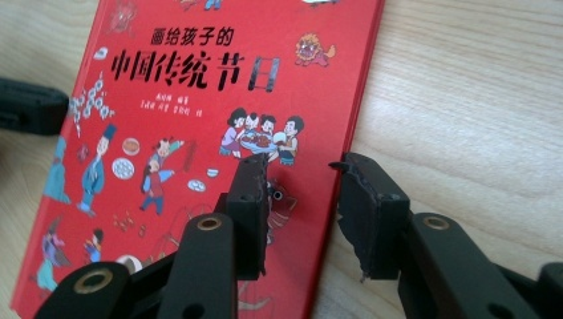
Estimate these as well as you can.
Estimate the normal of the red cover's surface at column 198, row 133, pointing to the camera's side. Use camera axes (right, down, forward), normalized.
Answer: x=-0.39, y=-0.14, z=-0.91
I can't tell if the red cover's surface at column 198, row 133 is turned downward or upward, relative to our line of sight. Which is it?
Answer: Upward
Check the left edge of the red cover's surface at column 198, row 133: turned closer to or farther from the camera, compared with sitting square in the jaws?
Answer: Farther from the camera
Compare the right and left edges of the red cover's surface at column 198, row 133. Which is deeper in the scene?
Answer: The left edge
